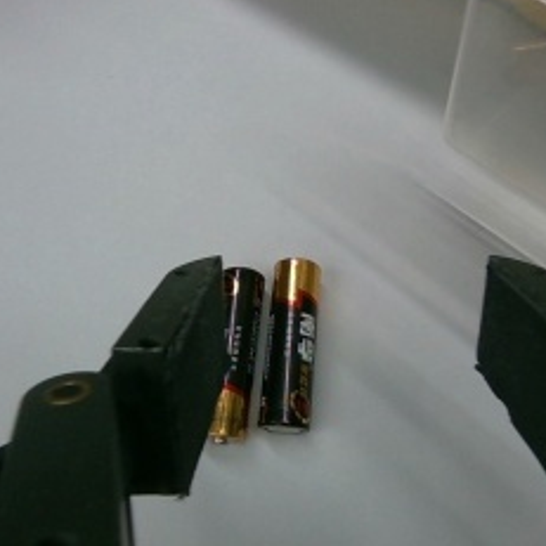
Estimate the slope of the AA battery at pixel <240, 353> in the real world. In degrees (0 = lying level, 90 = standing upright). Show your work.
Ends: upper <246, 268>; lower <233, 443>
Axis, lower to upper (right, down, forward): [0.05, -0.93, 0.36]
Up: [-0.15, -0.42, -0.90]
Result: 3 degrees
